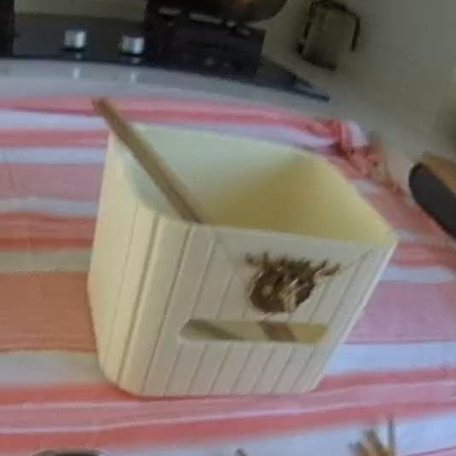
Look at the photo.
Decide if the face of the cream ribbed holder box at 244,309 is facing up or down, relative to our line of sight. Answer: Down
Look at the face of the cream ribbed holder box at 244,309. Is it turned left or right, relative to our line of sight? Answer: Right
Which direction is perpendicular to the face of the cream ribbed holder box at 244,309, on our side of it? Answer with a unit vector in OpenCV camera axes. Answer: [0.29, 0.54, -0.79]
